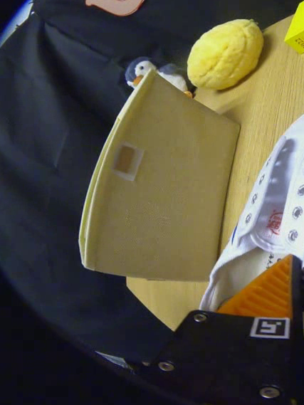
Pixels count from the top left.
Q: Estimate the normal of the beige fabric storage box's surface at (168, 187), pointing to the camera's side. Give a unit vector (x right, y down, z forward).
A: [0.40, -0.03, -0.91]
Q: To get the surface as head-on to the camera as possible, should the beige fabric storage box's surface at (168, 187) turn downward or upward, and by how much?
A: Turn it downward by 5 degrees.
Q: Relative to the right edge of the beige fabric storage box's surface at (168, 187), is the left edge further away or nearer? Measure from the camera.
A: Nearer.
